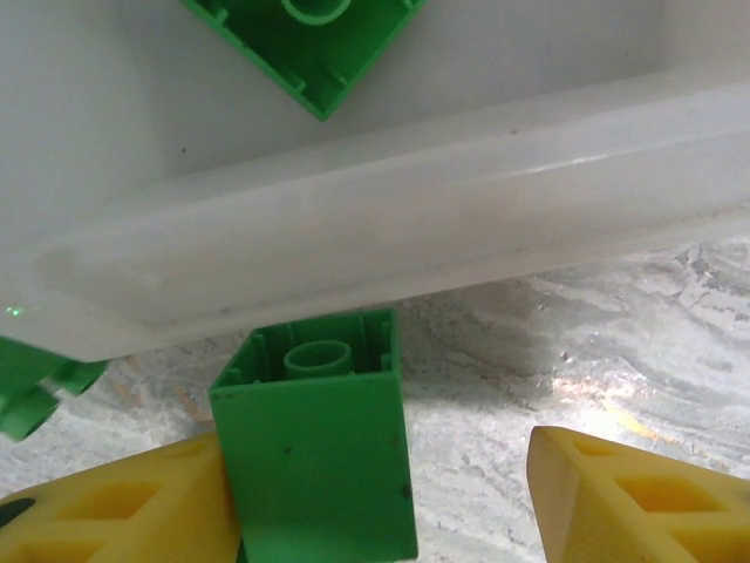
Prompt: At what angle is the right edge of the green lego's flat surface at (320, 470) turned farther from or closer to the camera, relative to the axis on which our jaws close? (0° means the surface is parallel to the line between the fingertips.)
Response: closer by 1 degree

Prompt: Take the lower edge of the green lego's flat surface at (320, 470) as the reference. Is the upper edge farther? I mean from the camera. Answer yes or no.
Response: no

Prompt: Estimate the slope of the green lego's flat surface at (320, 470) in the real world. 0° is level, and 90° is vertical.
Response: 3 degrees

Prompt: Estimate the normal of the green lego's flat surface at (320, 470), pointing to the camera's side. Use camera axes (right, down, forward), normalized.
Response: [-0.04, 0.22, -0.97]

